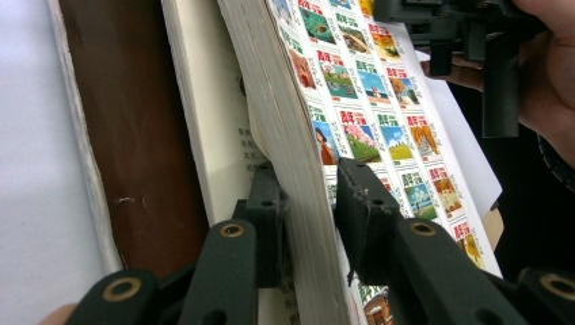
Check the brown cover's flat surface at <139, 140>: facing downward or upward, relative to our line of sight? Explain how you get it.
Normal (right, down, forward): (0.68, -0.35, -0.65)
Result: up
